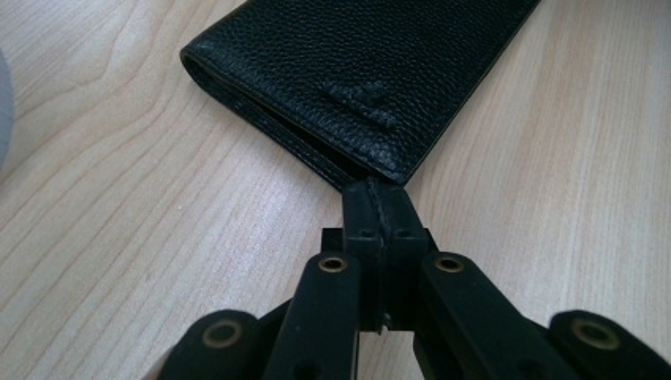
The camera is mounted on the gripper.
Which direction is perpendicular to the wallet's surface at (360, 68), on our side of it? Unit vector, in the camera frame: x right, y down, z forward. [0.16, -0.39, -0.91]
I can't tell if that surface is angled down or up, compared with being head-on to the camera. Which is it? up
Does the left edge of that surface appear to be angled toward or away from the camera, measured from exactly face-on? toward
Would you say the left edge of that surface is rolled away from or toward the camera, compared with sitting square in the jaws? toward
